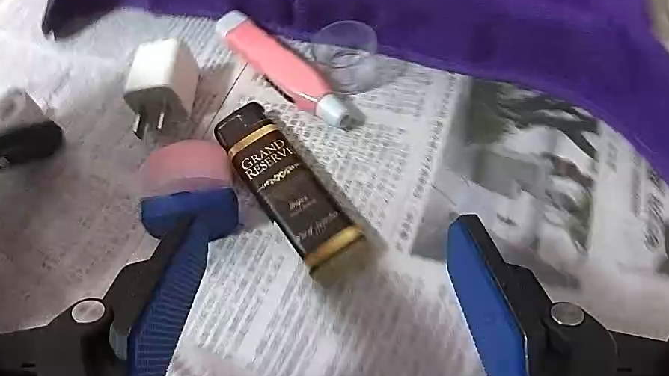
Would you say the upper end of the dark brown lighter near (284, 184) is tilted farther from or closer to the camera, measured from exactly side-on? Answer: farther
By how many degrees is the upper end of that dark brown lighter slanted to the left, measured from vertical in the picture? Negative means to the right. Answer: 36
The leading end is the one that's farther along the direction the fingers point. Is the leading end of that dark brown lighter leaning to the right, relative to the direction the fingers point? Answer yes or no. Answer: no
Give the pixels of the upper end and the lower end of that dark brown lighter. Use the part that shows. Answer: (232, 112) and (338, 255)
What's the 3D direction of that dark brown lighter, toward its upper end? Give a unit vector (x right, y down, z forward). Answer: [-0.56, -0.68, 0.47]
